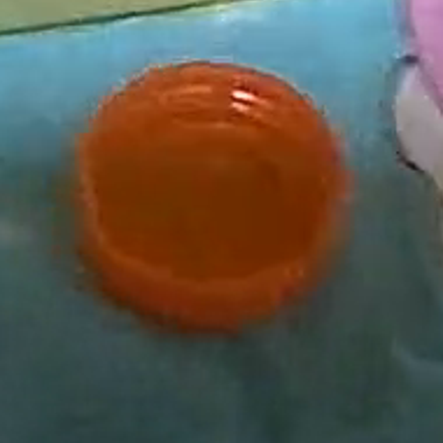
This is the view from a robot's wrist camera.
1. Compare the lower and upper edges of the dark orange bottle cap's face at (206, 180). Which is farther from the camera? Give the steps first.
Normal (right, down, forward): x=0.12, y=-0.33, z=-0.94
Result: upper
